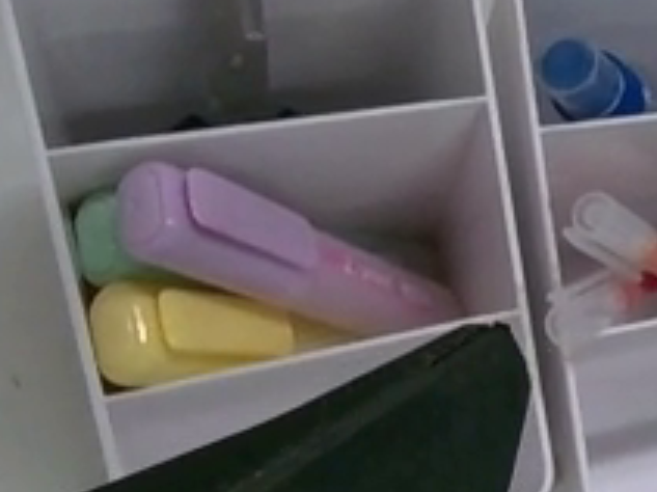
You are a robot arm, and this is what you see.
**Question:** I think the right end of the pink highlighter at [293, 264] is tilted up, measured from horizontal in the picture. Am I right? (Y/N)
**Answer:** N

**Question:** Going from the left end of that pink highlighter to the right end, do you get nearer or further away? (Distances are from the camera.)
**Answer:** Further away

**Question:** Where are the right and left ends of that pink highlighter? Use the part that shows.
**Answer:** [452, 329] and [116, 192]

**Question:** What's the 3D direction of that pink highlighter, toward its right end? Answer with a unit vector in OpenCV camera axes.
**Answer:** x=0.59, y=0.29, z=0.76

